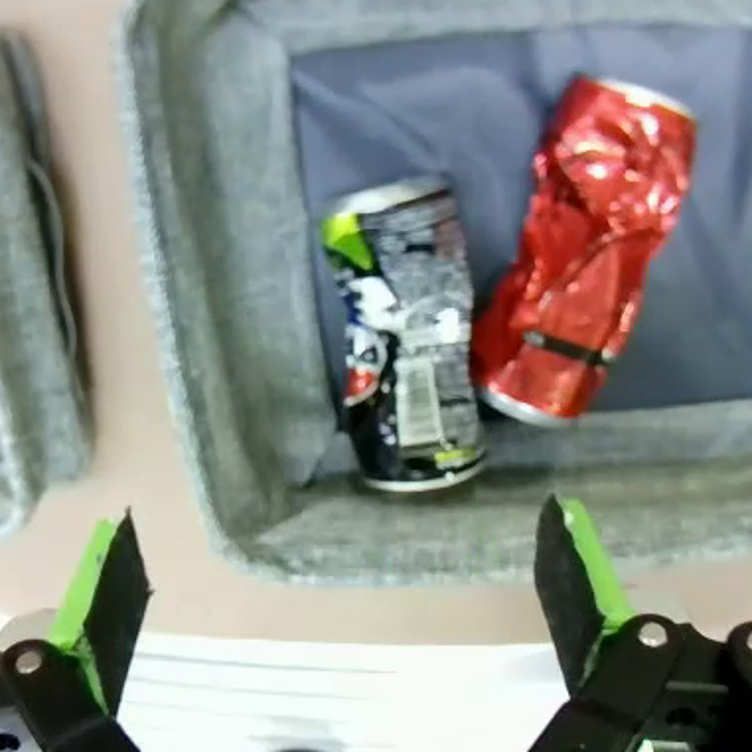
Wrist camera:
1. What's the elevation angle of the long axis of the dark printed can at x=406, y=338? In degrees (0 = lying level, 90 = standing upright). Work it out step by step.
Ends: upper x=388, y=184; lower x=420, y=492
Axis, lower to upper (right, down, forward): x=-0.11, y=-0.97, z=-0.23
Up: x=-0.07, y=0.28, z=-0.96
Result: 3°
